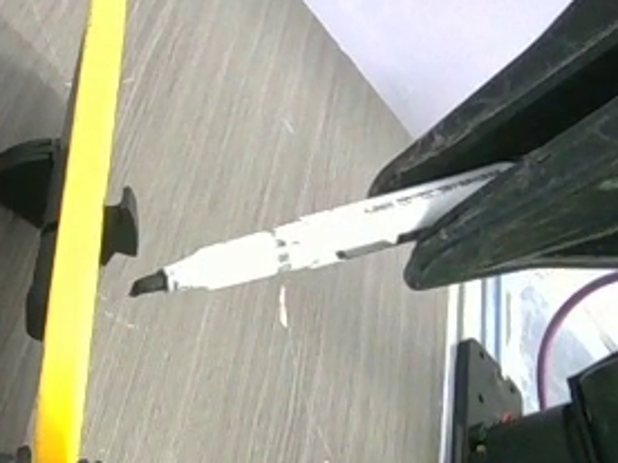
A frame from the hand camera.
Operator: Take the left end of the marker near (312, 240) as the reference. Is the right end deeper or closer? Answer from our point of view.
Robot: Deeper
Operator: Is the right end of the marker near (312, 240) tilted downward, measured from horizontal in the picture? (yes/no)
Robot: No
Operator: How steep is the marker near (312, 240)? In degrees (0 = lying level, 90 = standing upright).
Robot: 37 degrees
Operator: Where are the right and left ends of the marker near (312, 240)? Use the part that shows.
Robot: (514, 180) and (130, 295)
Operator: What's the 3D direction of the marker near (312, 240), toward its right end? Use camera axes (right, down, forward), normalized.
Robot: x=0.87, y=-0.25, z=0.42
